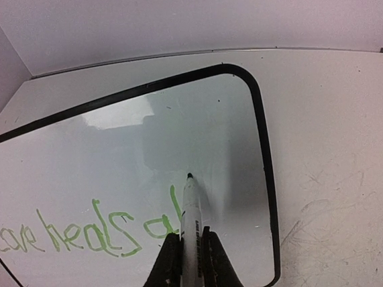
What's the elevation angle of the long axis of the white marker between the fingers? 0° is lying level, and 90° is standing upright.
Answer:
41°.
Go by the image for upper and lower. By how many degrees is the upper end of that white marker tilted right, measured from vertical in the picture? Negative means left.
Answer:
0
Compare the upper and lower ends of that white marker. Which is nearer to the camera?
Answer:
Lower.
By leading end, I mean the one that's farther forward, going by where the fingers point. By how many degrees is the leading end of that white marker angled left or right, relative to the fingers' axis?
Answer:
0°.
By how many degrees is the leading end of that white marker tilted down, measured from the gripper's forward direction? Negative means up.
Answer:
19
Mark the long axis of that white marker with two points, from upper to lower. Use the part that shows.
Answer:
(x=191, y=173) and (x=191, y=286)
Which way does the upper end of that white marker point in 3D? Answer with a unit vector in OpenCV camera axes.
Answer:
[0.00, -0.20, 0.98]
